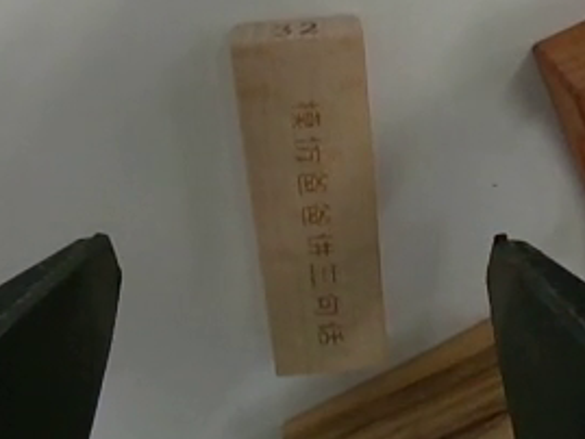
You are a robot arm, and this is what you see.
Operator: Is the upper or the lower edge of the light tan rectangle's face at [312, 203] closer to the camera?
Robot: upper
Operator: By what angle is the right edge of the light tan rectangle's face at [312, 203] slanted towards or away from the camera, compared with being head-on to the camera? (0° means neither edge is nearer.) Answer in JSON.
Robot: {"direction": "none", "degrees": 0}
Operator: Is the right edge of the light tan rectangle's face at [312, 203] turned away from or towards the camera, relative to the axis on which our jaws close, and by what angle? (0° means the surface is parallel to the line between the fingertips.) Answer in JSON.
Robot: {"direction": "away", "degrees": 1}
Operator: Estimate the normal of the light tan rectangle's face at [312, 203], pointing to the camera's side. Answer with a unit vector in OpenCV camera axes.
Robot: [-0.02, 0.45, -0.89]
